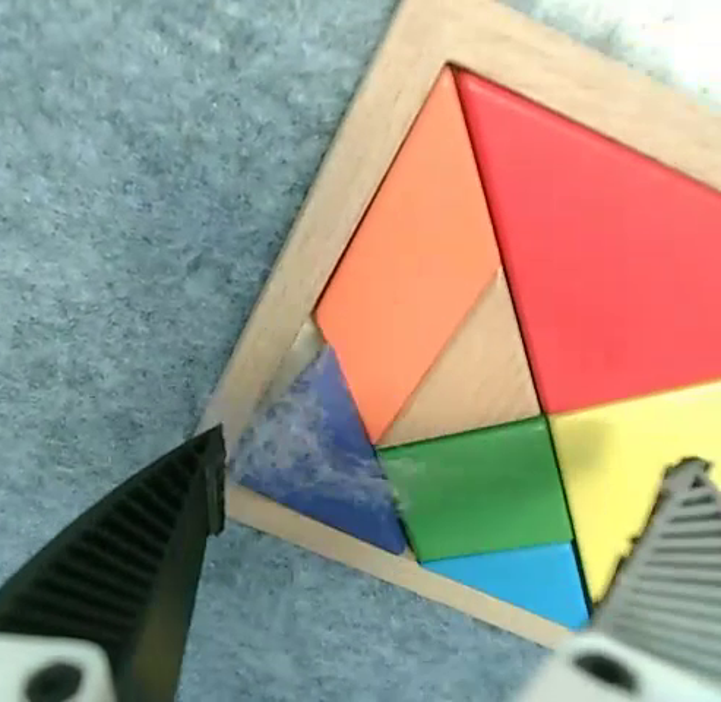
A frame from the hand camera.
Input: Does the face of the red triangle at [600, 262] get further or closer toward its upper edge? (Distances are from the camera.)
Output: closer
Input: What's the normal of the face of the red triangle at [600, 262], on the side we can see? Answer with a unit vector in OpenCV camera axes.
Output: x=0.01, y=0.51, z=-0.86
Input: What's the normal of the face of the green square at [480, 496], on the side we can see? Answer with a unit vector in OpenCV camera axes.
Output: x=-0.01, y=0.51, z=-0.86
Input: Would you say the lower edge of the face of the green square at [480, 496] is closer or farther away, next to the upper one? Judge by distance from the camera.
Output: farther away
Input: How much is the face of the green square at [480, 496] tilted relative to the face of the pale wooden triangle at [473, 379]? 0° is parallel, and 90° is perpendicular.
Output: 1°
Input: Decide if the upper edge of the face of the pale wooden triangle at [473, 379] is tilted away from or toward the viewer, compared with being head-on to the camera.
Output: toward the viewer
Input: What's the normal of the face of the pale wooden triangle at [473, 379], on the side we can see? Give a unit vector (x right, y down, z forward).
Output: x=0.00, y=0.51, z=-0.86
